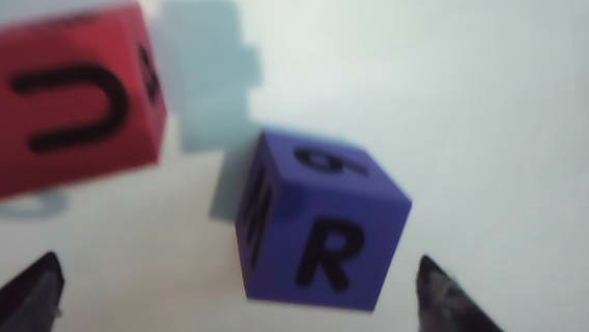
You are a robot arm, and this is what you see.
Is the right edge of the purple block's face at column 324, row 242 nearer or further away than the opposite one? further away
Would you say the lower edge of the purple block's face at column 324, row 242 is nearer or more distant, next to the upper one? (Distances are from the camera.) more distant
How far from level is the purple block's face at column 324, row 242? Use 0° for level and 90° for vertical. 4°
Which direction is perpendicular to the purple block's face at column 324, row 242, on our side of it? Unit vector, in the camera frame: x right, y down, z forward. x=0.24, y=0.45, z=-0.86
